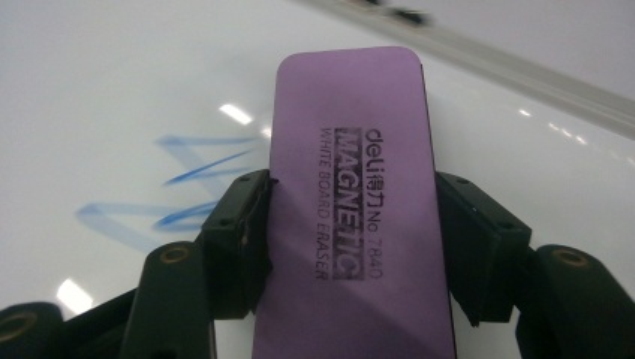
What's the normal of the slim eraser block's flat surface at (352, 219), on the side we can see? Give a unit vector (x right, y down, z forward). x=-0.11, y=-0.30, z=-0.95
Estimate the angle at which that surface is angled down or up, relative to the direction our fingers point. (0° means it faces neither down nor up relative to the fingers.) 35 deg up
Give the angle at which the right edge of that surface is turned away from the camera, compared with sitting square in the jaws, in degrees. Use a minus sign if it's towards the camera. -7
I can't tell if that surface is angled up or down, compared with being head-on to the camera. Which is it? up
